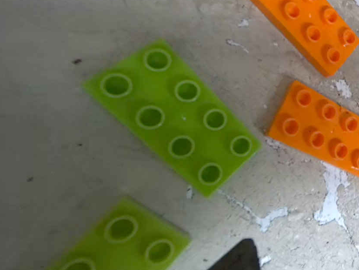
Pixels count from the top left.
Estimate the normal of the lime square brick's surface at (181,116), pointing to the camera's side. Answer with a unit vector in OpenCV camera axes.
x=0.03, y=-0.04, z=-1.00
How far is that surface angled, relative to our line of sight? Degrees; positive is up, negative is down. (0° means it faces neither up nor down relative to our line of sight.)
5
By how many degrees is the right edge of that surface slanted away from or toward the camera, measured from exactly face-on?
away by 2 deg
